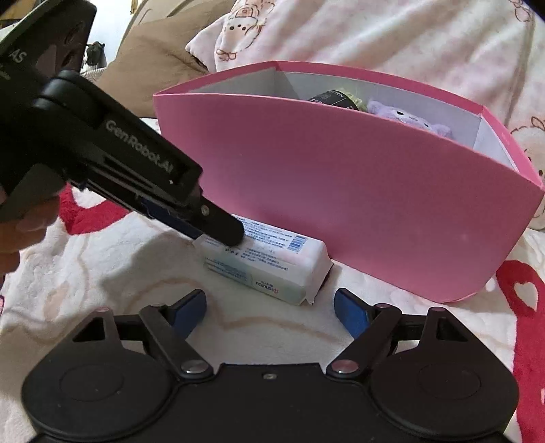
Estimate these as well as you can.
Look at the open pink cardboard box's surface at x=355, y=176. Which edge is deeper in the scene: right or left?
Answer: The left edge.
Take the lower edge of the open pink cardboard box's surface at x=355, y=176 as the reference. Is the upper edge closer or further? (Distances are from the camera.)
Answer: Closer.
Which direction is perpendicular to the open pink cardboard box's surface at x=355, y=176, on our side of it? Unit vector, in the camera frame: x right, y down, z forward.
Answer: [-0.54, 0.56, -0.62]
